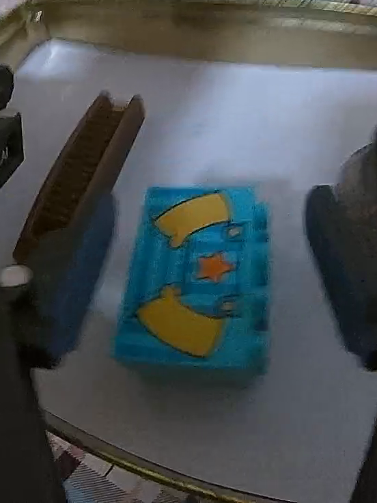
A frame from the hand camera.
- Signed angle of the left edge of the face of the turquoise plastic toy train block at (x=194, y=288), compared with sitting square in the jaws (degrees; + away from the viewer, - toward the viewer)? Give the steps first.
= Normal (right, down, forward): x=-0.16, y=-0.48, z=-0.86
Line between the fingertips: x=1.00, y=0.01, z=-0.04
Result: 7
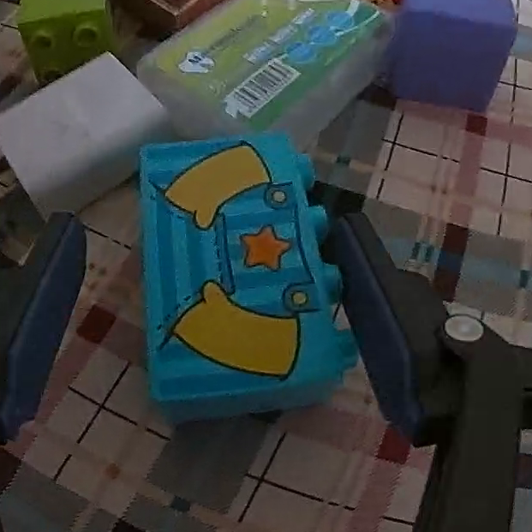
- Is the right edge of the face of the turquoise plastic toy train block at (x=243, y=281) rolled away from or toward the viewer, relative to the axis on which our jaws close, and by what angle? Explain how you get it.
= Normal (right, down, forward): x=0.05, y=-0.41, z=-0.91
Line between the fingertips: x=0.99, y=-0.02, z=0.11
Result: toward by 3°
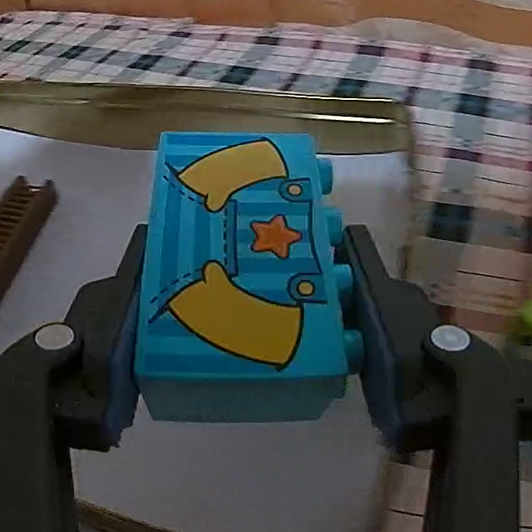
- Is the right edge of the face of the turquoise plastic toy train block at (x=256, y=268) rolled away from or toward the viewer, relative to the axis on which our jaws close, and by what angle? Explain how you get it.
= Normal (right, down, forward): x=0.03, y=-0.53, z=-0.85
Line between the fingertips: x=1.00, y=0.00, z=0.04
Result: 0°
